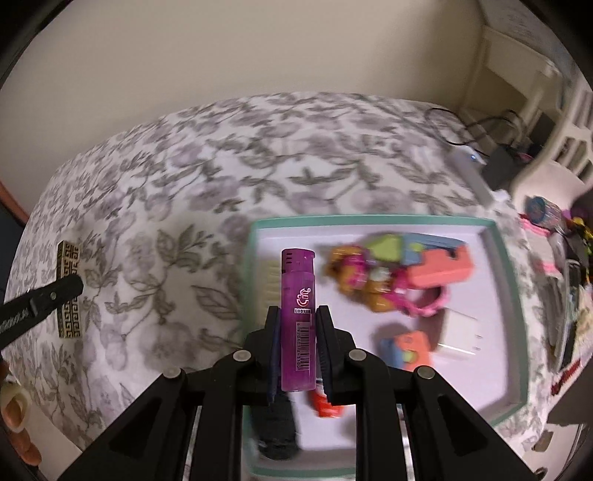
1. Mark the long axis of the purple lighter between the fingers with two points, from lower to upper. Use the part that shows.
x=299, y=392 and x=295, y=248
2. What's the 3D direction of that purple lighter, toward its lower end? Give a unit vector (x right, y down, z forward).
(0.03, 0.90, -0.44)
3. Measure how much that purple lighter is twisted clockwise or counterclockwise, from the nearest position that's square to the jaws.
2 deg CCW
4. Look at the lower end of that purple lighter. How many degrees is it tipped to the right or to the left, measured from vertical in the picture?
1 deg right
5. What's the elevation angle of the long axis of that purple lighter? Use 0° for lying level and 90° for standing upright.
3 deg
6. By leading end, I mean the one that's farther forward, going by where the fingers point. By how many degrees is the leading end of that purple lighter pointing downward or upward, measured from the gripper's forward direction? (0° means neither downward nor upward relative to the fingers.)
52 deg up
